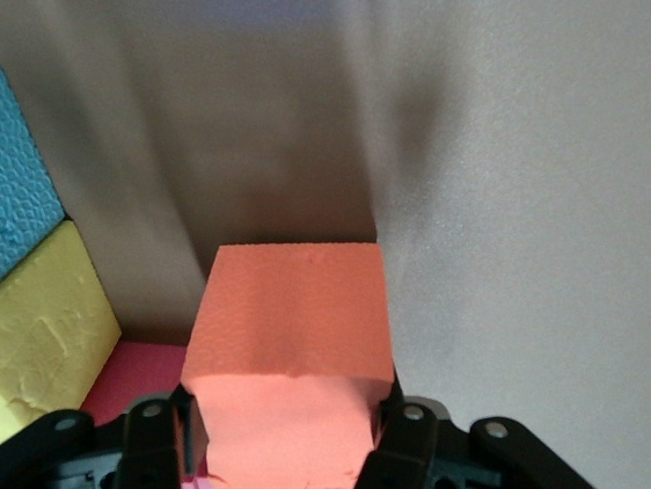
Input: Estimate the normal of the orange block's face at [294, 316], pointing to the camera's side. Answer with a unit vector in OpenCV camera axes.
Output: x=-0.02, y=-0.77, z=-0.63
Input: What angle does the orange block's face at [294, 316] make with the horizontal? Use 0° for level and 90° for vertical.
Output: 88 degrees
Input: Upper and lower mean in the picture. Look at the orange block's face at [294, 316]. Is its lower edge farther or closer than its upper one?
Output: closer
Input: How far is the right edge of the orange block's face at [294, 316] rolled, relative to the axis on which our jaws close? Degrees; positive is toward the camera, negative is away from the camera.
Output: 0
